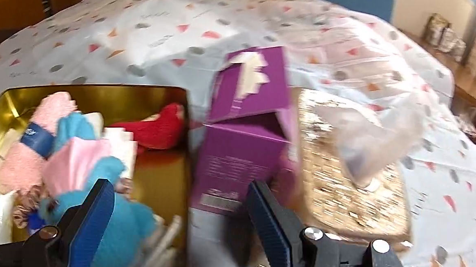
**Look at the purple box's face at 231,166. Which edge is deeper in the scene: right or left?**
The left edge.

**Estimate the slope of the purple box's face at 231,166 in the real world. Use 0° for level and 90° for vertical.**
88°.

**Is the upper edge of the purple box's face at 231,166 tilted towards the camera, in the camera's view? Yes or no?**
Yes.

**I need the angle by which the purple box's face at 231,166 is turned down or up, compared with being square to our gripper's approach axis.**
25° down.

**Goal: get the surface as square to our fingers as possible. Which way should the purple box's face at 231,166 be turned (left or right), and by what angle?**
Turn it 16° right.

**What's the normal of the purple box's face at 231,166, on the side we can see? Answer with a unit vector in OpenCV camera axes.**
(-0.07, 0.68, -0.73)

